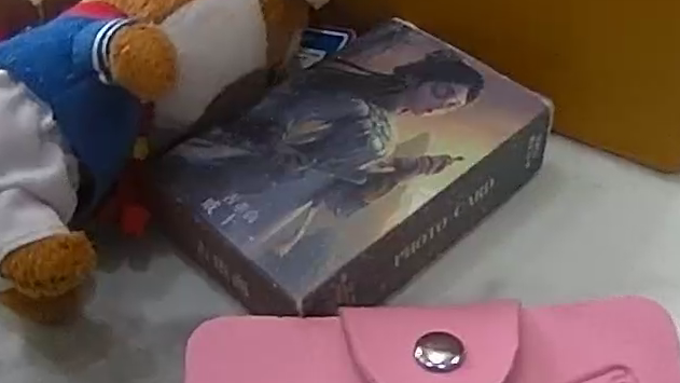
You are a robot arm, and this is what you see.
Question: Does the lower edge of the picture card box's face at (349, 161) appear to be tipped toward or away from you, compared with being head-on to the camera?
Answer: Toward me

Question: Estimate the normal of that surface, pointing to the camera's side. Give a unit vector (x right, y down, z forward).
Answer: x=-0.04, y=-0.68, z=-0.73

